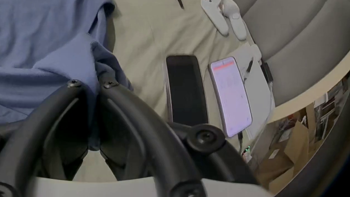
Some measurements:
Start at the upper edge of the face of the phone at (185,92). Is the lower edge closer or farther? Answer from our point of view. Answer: closer
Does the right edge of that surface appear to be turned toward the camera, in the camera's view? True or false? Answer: false
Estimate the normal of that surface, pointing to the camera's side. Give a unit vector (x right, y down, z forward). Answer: (0.54, -0.16, -0.82)
